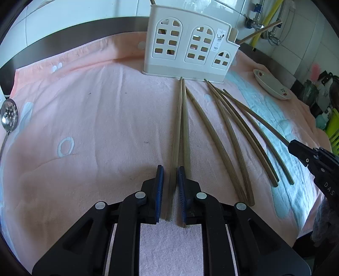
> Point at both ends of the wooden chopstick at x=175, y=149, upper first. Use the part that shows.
x=181, y=77 and x=168, y=220
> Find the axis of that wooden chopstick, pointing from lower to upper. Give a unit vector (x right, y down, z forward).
(0.11, -0.80, 0.59)
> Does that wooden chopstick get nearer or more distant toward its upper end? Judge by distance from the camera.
more distant
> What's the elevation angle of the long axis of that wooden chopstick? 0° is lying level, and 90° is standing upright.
1°
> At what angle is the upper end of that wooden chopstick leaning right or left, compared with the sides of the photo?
5° right
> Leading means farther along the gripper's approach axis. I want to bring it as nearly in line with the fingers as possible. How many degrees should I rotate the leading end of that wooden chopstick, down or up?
turn it 38° down
